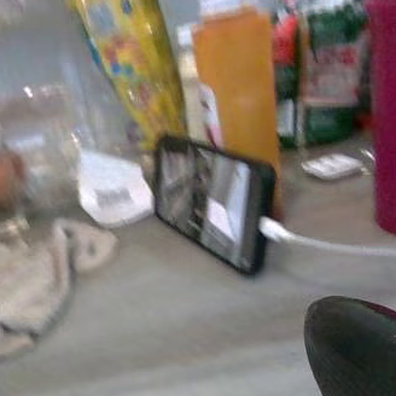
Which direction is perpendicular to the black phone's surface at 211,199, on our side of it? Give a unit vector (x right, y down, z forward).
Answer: x=-0.84, y=0.00, z=-0.54
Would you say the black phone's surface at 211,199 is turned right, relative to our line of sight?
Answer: No
